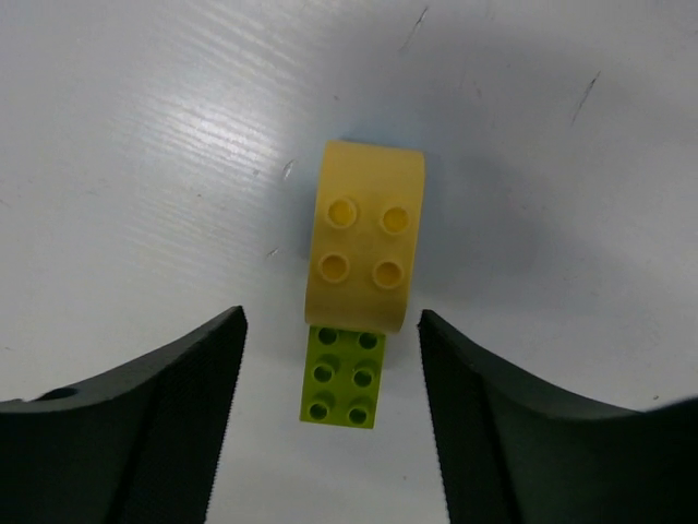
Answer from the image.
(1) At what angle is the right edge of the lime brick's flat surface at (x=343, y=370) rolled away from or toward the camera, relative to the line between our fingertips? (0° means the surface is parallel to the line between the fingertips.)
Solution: 0 degrees
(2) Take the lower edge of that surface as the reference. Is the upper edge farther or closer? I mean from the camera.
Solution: Closer
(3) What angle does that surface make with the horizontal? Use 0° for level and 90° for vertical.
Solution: 10 degrees
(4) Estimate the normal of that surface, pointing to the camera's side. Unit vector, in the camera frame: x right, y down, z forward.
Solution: (-0.02, 0.31, -0.95)
